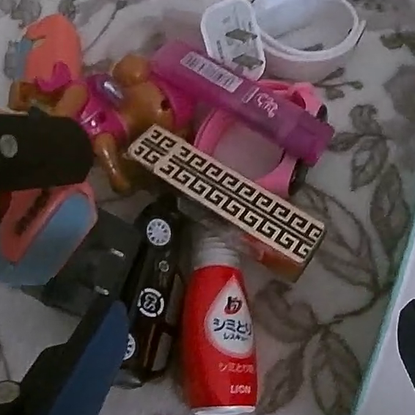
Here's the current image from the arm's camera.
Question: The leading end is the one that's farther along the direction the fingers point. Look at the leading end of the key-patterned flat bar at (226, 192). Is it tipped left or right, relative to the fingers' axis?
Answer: Left.

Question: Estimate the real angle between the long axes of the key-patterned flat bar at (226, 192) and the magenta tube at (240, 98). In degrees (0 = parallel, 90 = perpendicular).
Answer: 4°.

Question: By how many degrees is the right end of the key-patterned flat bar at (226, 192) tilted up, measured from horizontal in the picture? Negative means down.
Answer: -31

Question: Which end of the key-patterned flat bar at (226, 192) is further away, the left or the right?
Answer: Left.

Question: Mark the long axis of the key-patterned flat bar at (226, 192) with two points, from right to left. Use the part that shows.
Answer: (318, 248) and (135, 136)

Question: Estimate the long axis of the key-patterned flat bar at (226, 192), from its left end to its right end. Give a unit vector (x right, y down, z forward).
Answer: [0.81, 0.51, -0.28]

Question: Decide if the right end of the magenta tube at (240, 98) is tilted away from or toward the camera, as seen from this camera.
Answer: Toward.

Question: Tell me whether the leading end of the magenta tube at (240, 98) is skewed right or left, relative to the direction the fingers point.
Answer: Left.

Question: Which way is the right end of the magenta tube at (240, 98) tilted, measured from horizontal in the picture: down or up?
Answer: Down.

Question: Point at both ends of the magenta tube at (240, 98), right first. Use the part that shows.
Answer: (327, 146) and (153, 53)

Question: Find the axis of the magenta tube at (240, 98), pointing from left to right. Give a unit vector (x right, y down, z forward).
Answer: [0.83, 0.51, -0.21]

